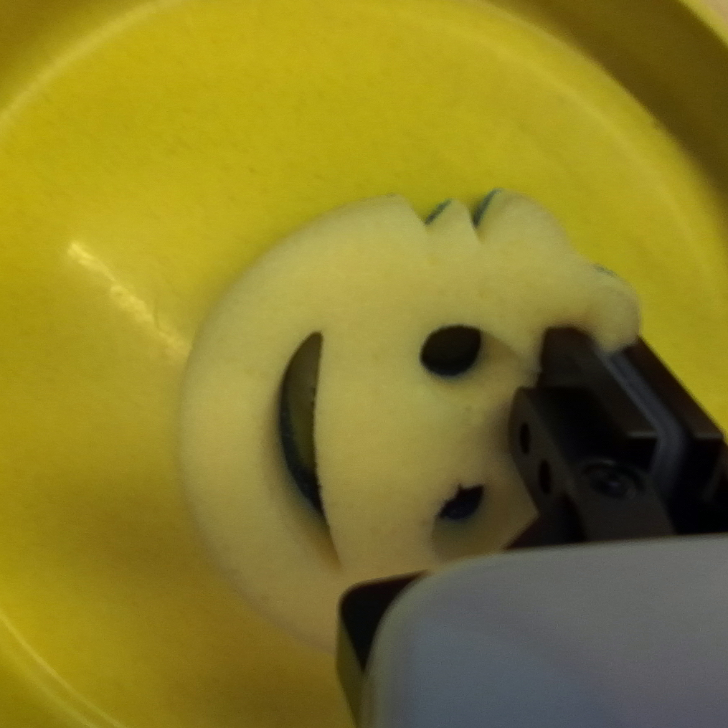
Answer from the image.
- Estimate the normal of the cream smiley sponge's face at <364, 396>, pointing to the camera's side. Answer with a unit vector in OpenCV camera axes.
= (-0.09, 0.19, -0.98)
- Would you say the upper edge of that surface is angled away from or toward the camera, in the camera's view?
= toward the camera
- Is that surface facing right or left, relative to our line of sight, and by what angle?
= left by 5°
